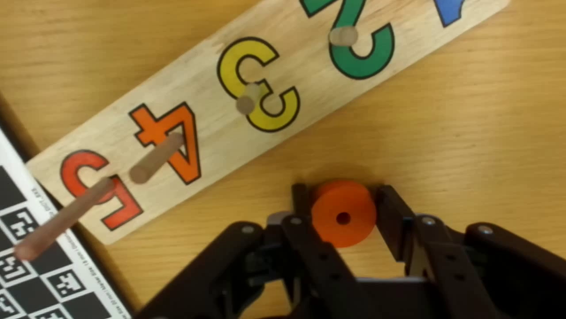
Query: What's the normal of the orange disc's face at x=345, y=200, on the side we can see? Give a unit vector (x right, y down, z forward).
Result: (0.08, 0.32, -0.94)
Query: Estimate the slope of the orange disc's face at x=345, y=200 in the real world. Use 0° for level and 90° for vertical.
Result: 4°
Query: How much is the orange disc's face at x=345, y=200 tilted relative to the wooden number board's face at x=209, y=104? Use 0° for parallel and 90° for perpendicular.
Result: 4°
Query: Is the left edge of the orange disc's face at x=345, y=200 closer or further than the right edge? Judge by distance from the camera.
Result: Closer
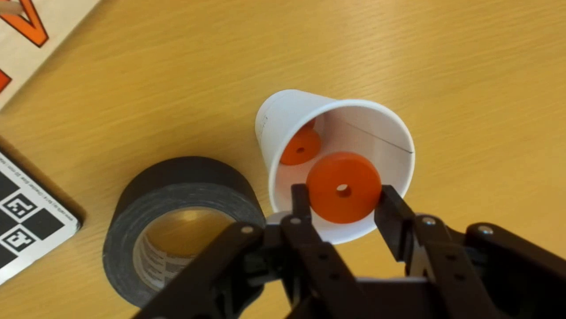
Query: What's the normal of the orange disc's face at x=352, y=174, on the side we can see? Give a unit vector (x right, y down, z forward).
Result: (-0.04, 0.31, -0.95)
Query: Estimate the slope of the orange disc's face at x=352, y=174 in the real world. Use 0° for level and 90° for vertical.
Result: 19°
